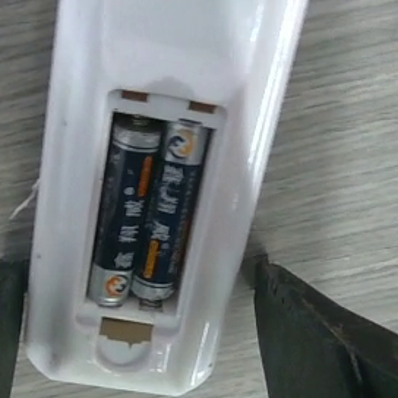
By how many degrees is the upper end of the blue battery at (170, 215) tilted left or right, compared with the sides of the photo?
right by 14°
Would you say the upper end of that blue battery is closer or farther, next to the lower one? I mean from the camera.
closer
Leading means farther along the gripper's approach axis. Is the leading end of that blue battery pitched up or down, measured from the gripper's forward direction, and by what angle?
up by 65°
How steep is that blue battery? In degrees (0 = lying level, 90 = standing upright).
3°
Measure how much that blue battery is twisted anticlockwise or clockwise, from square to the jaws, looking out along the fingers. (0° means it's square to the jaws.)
clockwise by 12°
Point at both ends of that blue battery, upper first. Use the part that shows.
(192, 122) and (147, 308)
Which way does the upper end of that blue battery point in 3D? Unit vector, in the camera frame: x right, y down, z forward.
(0.23, -0.89, -0.39)
